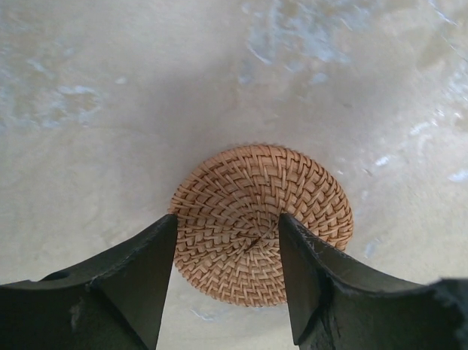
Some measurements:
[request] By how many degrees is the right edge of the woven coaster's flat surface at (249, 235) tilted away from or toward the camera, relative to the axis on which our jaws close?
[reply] 1 degree toward.
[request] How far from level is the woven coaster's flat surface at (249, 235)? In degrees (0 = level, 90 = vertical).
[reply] 3 degrees.
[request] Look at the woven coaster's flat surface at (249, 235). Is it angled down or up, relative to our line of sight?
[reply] Down.
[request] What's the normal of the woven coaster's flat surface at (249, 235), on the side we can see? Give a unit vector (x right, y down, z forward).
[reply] x=-0.04, y=0.33, z=-0.94
